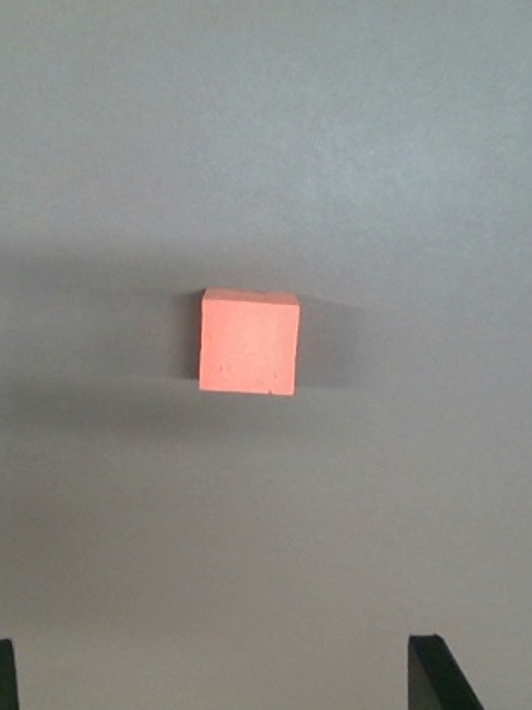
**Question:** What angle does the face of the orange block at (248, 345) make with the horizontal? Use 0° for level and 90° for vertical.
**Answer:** 1°

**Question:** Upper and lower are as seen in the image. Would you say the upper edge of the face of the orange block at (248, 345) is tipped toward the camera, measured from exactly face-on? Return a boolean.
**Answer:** true

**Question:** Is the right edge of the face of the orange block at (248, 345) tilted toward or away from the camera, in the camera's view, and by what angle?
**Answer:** 2° toward

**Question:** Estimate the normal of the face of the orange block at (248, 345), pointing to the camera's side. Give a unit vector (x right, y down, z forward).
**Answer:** x=0.00, y=0.18, z=-0.98

